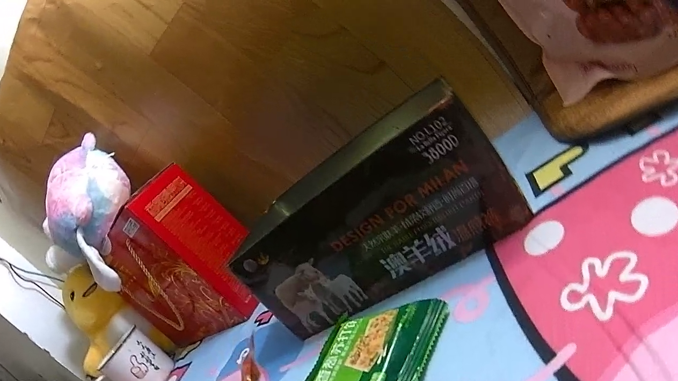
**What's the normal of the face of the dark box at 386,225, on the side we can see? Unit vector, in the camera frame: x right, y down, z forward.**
x=-0.18, y=0.37, z=-0.91

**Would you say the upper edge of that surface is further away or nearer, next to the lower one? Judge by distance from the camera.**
nearer

